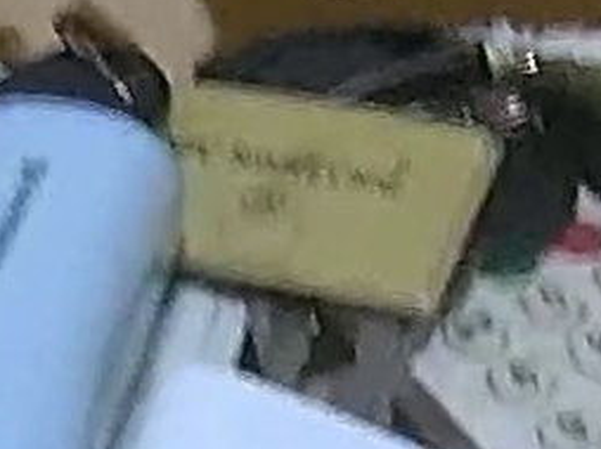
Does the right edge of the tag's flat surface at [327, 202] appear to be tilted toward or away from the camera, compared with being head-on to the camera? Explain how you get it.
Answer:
Normal (right, down, forward): (-0.15, -0.61, -0.78)
Result: Toward.
